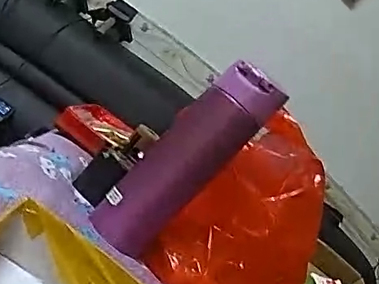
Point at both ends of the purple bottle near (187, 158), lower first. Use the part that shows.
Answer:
(109, 243) and (267, 76)
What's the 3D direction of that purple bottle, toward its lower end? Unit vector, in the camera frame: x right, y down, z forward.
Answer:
(-0.68, 0.73, -0.06)
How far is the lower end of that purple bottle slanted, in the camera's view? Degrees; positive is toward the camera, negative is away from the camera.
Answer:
2
